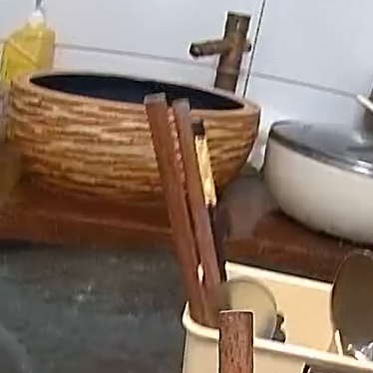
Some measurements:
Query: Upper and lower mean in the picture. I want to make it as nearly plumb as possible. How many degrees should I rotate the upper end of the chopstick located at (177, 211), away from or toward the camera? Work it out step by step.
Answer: Ends: upper (153, 94); lower (203, 328)
Axis, lower to upper (right, down, forward): (-0.19, -0.94, -0.27)
Up: (0.16, -0.95, -0.27)
Result: Turn it 1° away from the camera
